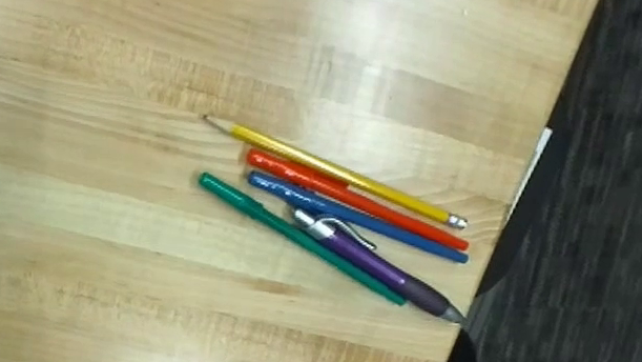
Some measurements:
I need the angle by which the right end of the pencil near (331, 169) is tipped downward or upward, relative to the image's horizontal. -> 23° down.
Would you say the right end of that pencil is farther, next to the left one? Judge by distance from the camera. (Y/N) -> Y
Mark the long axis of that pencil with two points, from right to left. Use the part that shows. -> (466, 225) and (203, 116)
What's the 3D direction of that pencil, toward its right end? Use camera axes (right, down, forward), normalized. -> (0.83, 0.36, 0.42)
